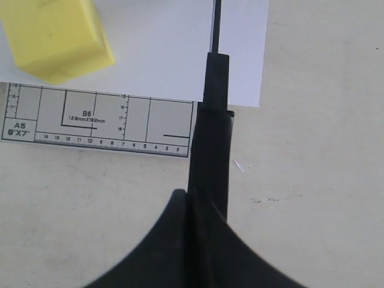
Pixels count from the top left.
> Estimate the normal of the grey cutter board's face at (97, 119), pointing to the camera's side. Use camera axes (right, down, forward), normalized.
(-0.02, -0.03, -1.00)
